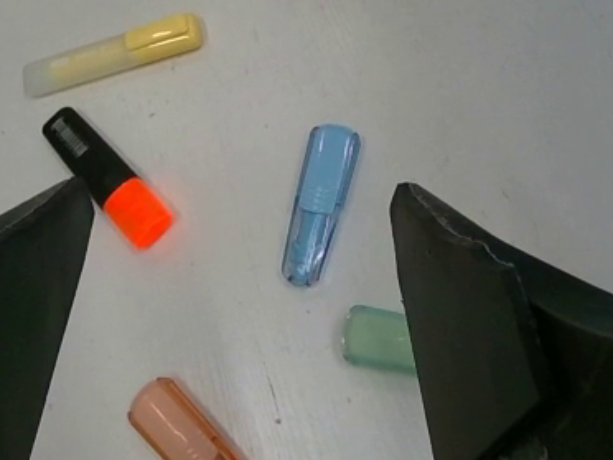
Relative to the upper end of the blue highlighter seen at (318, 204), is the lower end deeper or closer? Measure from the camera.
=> Closer
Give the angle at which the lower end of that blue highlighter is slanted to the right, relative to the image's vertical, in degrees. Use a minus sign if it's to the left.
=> -15
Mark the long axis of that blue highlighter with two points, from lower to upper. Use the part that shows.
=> (296, 286) and (339, 125)
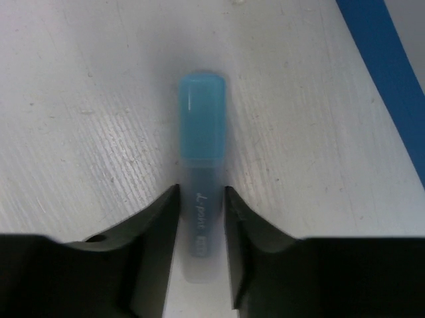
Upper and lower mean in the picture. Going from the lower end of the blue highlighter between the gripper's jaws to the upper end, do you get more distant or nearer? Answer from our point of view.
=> Nearer
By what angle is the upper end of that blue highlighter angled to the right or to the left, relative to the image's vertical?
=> 0°
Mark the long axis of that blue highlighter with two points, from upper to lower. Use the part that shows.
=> (200, 73) and (201, 281)
